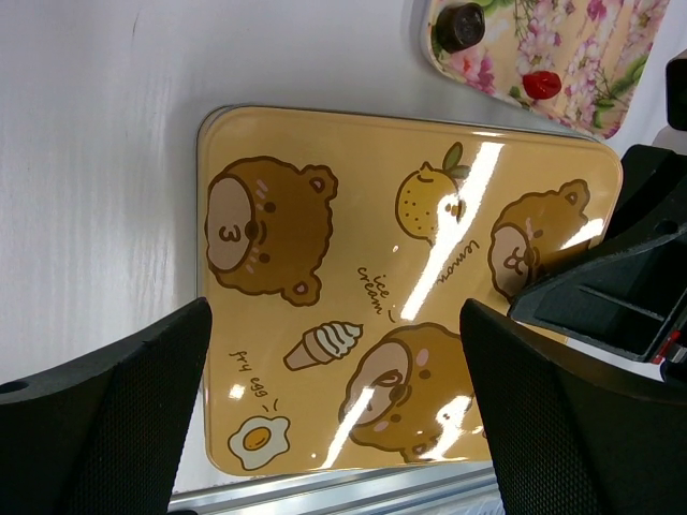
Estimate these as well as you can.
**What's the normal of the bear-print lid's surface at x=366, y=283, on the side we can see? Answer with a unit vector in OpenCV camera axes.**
(0.17, 0.35, -0.92)

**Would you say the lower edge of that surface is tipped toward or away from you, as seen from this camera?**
Away from me.

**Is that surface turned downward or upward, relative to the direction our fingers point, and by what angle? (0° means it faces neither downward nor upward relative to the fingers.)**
29 degrees upward.

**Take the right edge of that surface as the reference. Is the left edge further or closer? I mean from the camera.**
Closer.

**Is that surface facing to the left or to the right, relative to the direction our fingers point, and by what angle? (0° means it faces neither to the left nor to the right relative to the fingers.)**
11 degrees to the right.

